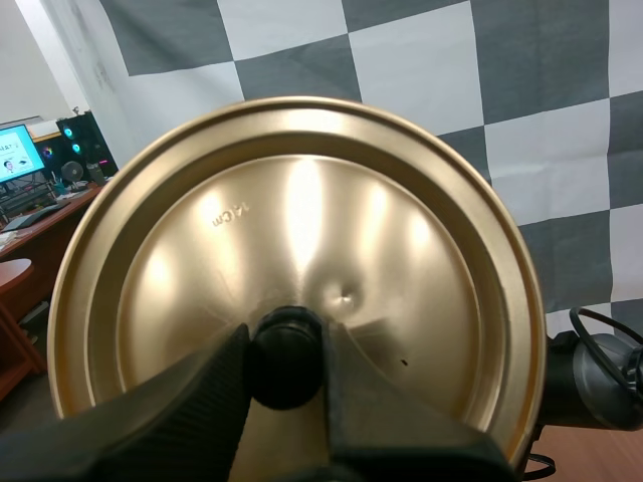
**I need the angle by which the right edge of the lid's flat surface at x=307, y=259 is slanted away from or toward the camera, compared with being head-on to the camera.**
3° toward

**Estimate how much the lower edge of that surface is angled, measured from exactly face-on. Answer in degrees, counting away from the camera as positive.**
0

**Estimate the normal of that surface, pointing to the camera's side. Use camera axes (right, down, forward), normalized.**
[-0.01, -0.06, -1.00]

